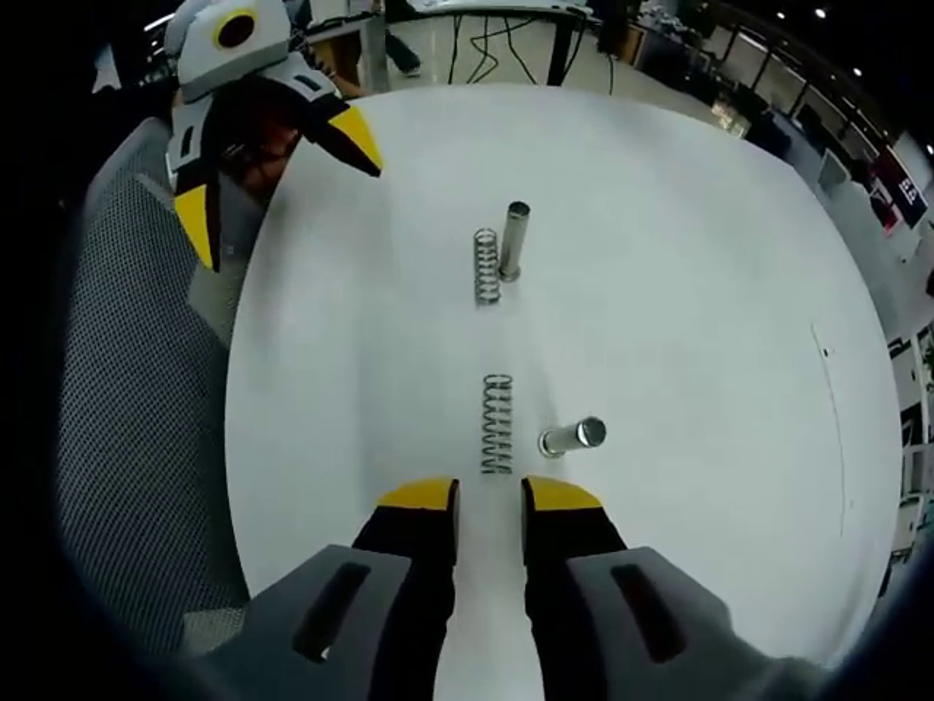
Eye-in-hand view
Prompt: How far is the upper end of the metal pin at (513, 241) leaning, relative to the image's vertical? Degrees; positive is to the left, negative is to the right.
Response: -10

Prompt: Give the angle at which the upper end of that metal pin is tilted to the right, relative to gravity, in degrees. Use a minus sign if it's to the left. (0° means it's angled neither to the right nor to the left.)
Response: 0

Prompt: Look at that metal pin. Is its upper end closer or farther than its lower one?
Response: Closer

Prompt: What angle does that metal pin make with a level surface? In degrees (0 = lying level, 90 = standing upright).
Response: 89 degrees

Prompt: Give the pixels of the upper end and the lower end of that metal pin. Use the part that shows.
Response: (519, 201) and (506, 281)

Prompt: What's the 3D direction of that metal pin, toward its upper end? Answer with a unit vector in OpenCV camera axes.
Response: x=-0.02, y=-0.35, z=-0.94

